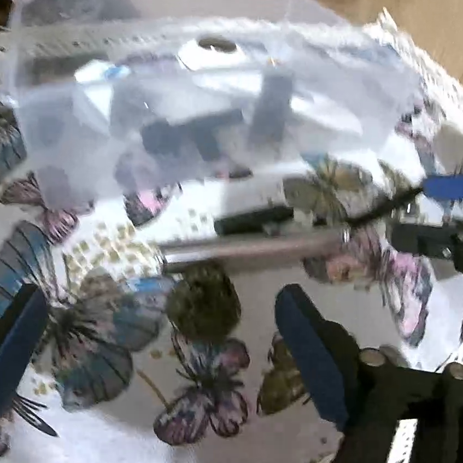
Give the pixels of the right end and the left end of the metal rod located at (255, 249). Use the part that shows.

(350, 239) and (158, 257)

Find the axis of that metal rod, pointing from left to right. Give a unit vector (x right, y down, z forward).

[0.93, -0.06, 0.36]

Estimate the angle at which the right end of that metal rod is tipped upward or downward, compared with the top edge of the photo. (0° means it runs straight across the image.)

Up by 5 degrees.

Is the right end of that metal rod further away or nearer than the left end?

Further away.

